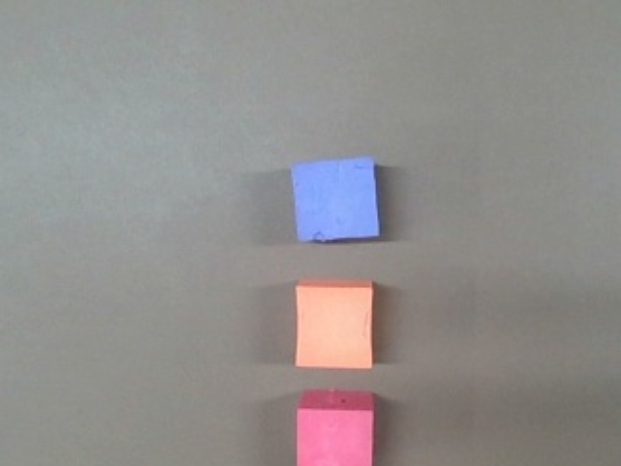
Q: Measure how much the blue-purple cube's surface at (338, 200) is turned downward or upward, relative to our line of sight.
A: 0 degrees
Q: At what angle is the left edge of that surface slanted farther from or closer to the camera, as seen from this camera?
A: 1 degree farther from the camera
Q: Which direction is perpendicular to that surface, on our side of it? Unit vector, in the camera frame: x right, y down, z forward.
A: [-0.05, 0.04, -1.00]
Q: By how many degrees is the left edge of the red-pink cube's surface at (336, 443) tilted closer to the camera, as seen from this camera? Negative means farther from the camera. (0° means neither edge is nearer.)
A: -3
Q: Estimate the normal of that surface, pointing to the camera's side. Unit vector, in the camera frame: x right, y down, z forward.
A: [-0.09, 0.02, -1.00]
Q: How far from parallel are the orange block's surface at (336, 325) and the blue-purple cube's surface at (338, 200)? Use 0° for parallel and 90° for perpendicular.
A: 2 degrees
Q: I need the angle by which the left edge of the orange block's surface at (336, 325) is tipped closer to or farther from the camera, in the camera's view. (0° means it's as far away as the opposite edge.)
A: 3 degrees farther from the camera
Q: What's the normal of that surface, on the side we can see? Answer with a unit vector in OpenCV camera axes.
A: [-0.08, 0.05, -1.00]
